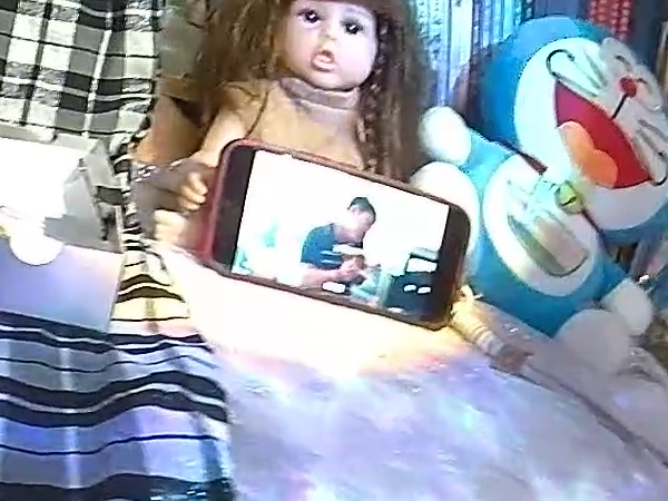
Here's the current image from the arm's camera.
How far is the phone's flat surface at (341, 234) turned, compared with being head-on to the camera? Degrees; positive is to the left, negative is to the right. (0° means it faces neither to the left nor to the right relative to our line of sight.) -19
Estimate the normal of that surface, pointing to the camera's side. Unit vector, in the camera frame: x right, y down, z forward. (0.32, 0.12, -0.94)
